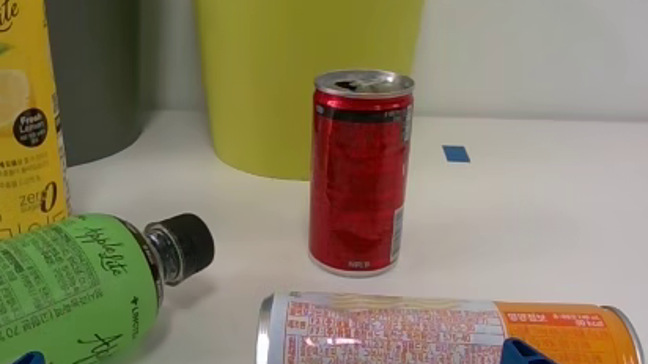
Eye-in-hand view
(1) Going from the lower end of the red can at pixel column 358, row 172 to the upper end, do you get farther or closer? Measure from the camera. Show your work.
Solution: Ends: upper column 364, row 70; lower column 351, row 274
Axis, lower to upper (right, down, forward): (0.03, -0.91, -0.41)
Result: Closer.
